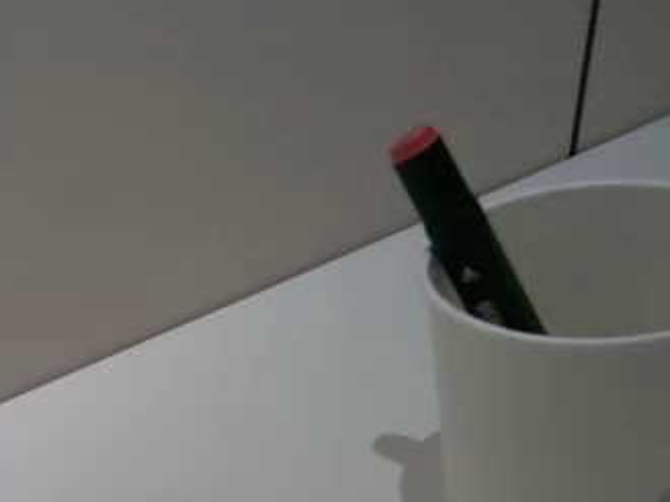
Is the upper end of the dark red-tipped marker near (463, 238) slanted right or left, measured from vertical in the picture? left
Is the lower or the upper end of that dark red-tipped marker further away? the lower end
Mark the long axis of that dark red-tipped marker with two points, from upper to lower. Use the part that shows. (403, 135) and (522, 343)
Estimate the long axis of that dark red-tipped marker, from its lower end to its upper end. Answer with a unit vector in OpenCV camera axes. x=-0.52, y=-0.82, z=-0.23
